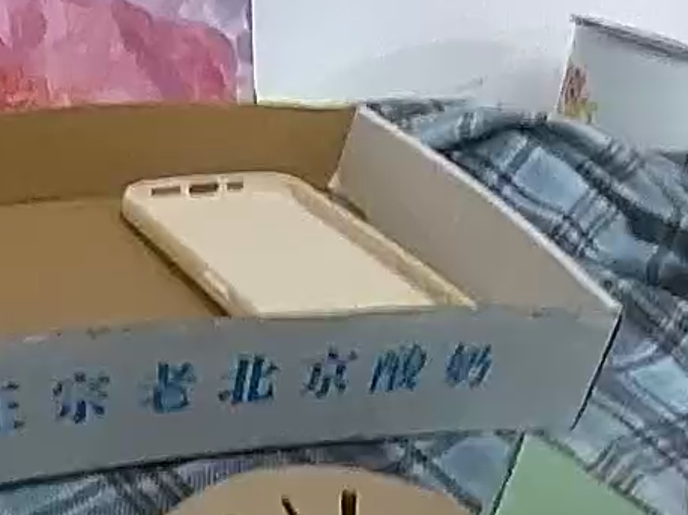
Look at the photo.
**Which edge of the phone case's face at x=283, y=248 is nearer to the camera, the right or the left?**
left

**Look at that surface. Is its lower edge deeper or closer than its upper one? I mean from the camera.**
closer

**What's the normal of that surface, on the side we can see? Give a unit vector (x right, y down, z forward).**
x=0.19, y=-0.89, z=-0.41

